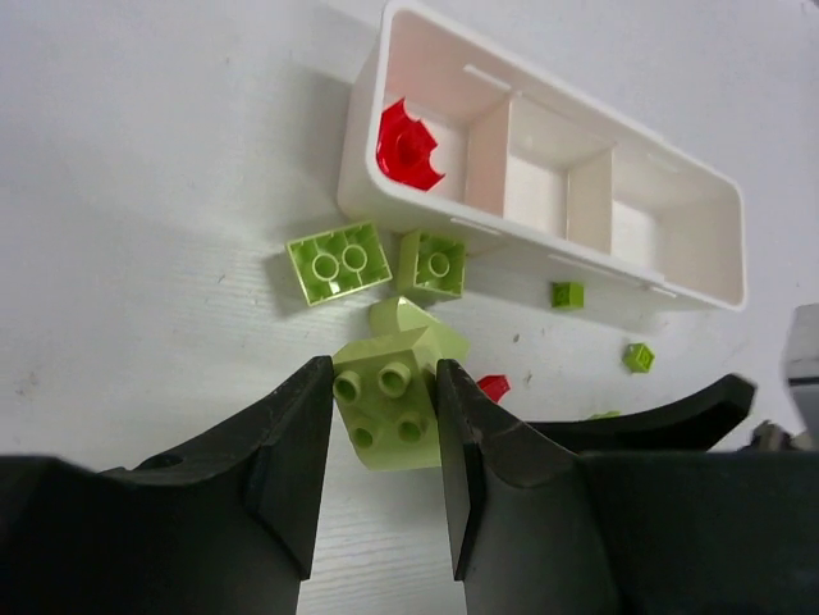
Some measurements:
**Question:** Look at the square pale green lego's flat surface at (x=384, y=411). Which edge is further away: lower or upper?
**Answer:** lower

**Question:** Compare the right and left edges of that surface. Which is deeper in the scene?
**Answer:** left

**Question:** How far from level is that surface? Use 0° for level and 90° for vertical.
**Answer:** 47 deg

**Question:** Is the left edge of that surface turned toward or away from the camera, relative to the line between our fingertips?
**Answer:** away

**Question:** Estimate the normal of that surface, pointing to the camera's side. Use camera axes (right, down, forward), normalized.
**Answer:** [-0.21, 0.25, -0.95]

